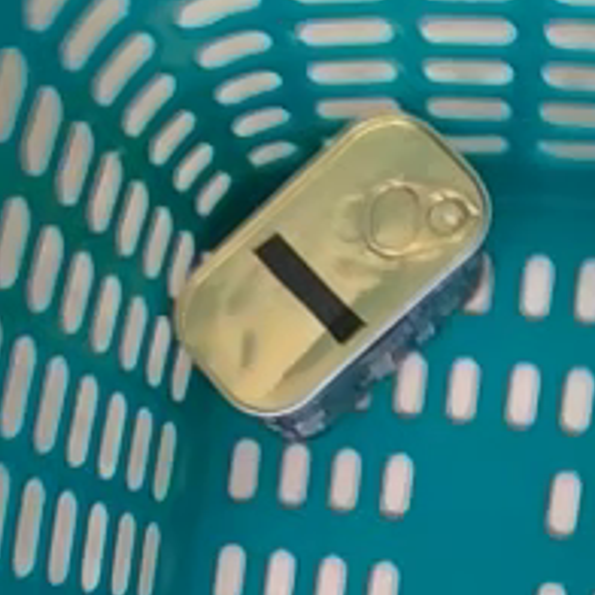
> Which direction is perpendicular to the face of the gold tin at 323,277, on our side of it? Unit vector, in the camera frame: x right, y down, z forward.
x=-0.16, y=-0.32, z=-0.94
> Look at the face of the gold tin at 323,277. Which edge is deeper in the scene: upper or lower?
The upper edge.
